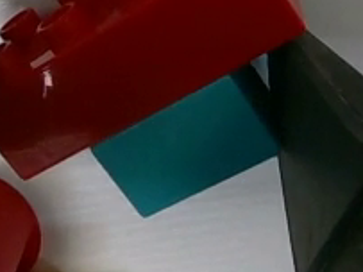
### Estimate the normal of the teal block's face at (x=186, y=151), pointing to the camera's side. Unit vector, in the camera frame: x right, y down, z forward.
(-0.03, 0.63, -0.78)

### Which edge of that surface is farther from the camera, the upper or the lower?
the lower edge

